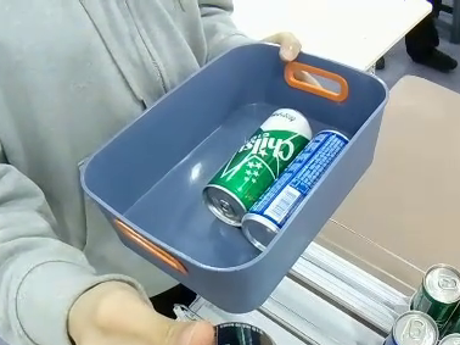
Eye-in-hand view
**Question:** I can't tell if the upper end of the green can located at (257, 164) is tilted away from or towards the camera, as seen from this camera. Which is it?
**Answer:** Away from the camera

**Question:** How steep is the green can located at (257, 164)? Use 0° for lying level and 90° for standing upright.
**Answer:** 0 degrees

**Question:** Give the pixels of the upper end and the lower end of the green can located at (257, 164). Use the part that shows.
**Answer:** (303, 116) and (213, 213)

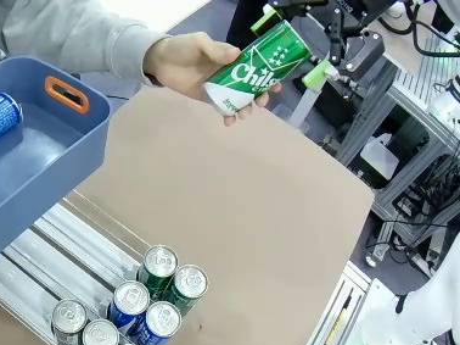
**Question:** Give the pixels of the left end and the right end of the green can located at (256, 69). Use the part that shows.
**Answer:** (213, 104) and (300, 36)

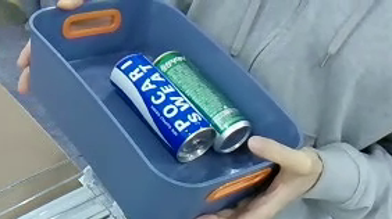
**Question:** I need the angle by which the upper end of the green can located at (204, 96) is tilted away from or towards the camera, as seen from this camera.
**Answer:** 29 degrees away from the camera

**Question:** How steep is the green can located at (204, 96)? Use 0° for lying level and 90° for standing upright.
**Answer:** 2 degrees

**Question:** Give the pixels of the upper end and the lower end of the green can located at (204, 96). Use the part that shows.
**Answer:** (163, 52) and (244, 142)

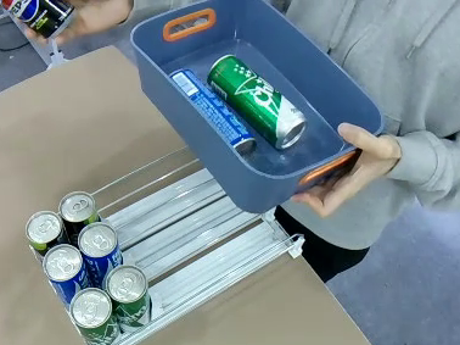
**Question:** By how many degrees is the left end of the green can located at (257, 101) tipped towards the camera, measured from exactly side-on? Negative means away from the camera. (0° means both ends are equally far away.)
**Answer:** -20

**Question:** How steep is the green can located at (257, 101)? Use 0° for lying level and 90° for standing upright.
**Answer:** 5 degrees

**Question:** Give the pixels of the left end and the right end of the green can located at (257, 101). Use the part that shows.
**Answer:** (213, 65) and (299, 138)

